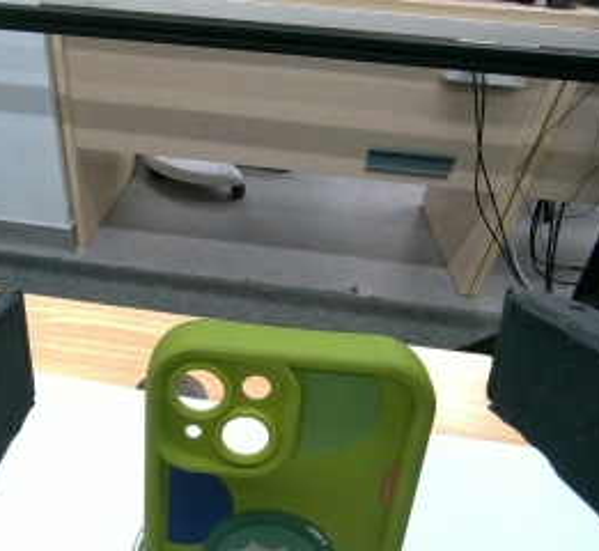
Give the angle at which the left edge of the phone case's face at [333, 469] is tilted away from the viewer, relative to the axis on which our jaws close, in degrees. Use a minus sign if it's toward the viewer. 4
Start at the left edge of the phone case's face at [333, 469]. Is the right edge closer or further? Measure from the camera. further
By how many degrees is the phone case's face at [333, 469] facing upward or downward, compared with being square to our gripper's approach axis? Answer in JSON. {"direction": "down", "degrees": 3}
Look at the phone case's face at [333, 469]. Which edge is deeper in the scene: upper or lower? the lower edge
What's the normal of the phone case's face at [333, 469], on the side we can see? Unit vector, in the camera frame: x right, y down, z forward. [0.08, 0.36, -0.93]
